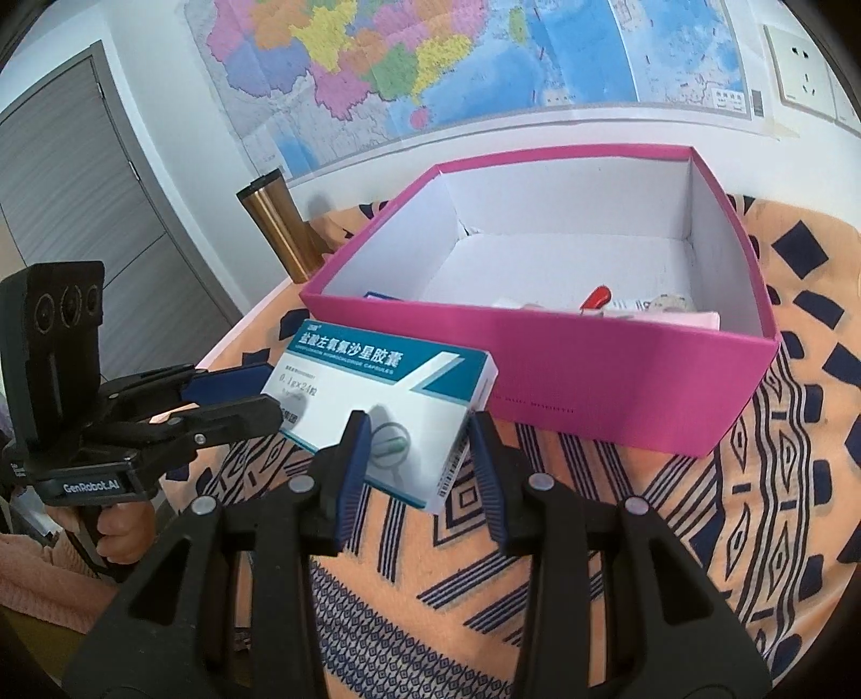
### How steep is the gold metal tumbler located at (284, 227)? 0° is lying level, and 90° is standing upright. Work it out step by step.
Ends: lower (316, 274); upper (254, 180)
Axis, upper to lower (right, down, forward): (0.30, 0.59, 0.75)
Up: (-0.33, -0.66, -0.68)
Result: 84°.

